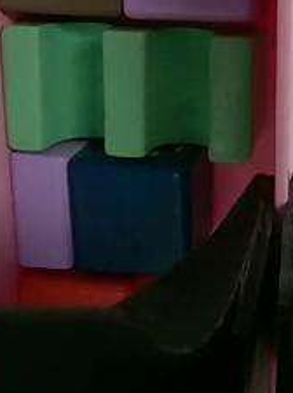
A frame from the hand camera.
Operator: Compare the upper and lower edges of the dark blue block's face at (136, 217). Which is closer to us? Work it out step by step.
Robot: Normal (right, down, forward): [-0.31, 0.36, -0.88]
Result: Upper.
